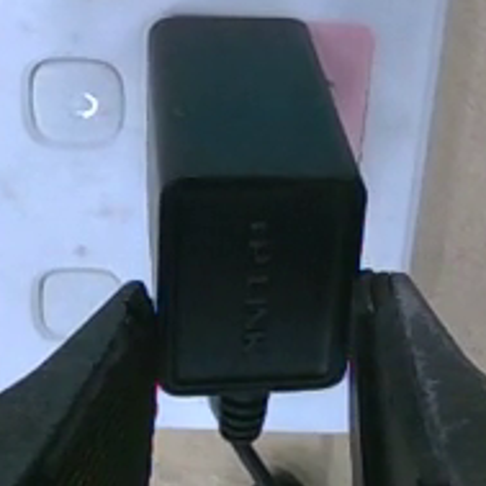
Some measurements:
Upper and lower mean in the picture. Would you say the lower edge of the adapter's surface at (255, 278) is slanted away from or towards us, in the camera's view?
Away.
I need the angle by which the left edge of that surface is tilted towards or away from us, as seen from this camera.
Towards by 8 degrees.
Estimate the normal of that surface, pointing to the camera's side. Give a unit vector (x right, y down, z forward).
(0.10, 0.55, -0.83)
